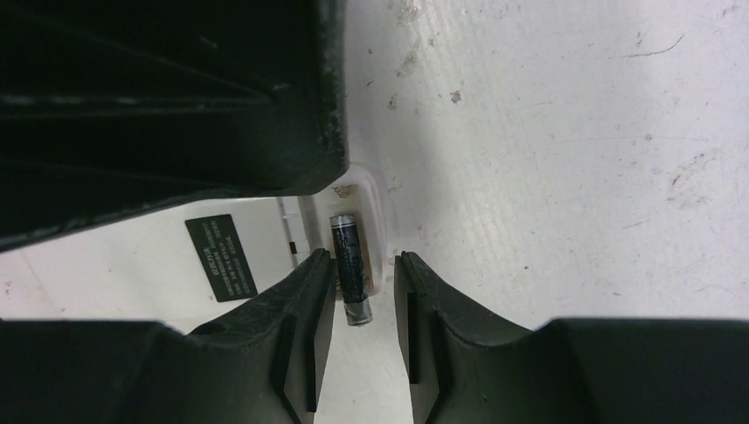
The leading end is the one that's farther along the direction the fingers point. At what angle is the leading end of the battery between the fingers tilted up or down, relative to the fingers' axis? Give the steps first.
Ends: upper <342, 215>; lower <359, 325>
Axis, lower to upper (right, down, forward): [-0.13, -0.98, -0.15]
Fingers: [-0.01, -0.77, 0.64]
Result: 48° up
